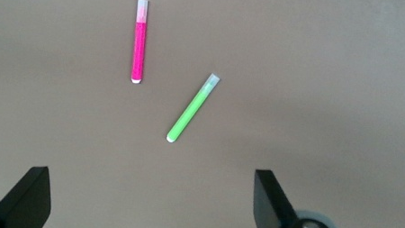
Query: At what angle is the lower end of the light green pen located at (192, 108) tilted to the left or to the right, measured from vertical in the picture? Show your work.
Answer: Ends: lower (168, 141); upper (216, 76)
Result: Left by 36 degrees.
